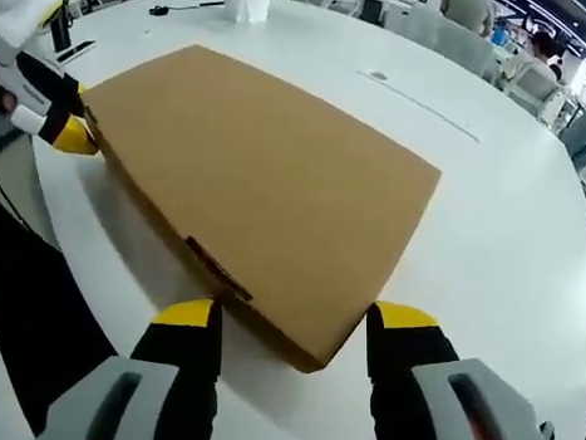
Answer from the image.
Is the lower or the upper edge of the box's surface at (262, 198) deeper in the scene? upper
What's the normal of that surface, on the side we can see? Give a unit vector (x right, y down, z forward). (0.10, -0.52, -0.85)
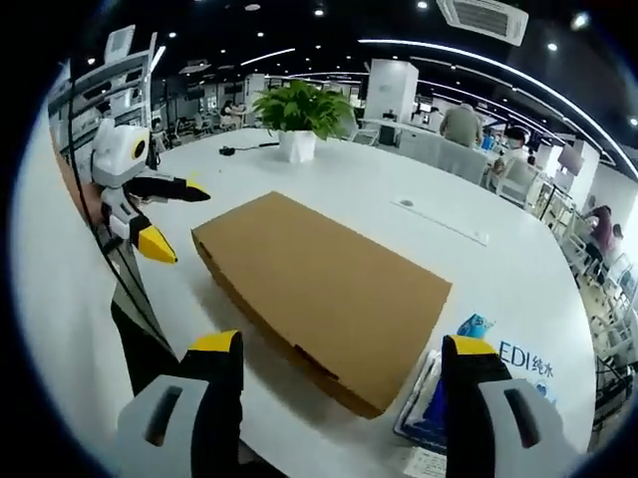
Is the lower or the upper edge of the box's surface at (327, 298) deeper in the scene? upper
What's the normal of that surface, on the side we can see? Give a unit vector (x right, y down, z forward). (0.05, -0.79, -0.62)
